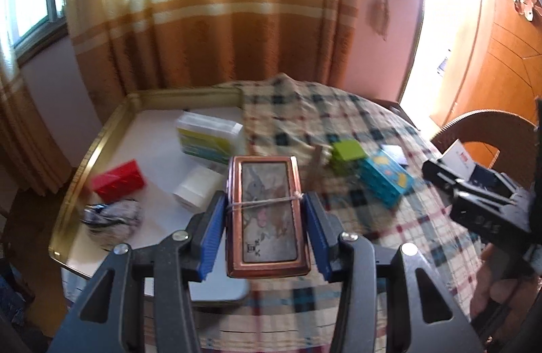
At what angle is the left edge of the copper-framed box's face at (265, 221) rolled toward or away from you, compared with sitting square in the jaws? 0°
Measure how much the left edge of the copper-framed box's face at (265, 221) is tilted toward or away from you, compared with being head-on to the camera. toward by 1°
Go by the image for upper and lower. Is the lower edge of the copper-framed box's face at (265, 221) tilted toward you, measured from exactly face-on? yes
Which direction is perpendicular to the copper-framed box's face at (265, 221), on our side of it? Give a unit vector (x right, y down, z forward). x=0.04, y=-0.52, z=-0.85
